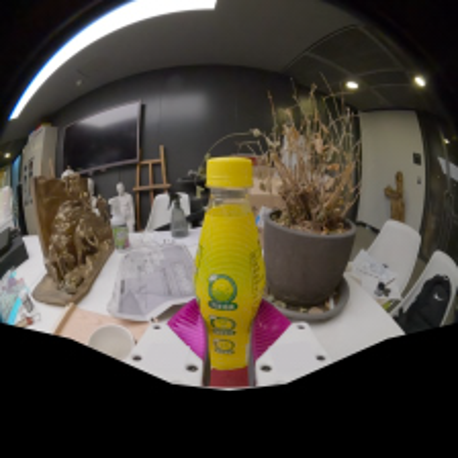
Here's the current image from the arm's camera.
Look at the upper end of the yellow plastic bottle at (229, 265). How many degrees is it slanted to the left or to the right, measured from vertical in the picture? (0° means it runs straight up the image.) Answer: 1° right.
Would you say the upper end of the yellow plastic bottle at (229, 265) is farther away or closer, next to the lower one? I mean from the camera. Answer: Closer.
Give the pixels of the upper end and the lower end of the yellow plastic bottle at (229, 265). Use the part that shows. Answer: (231, 158) and (227, 369)
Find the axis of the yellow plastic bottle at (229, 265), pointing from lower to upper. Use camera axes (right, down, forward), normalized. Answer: [0.01, -0.99, -0.15]
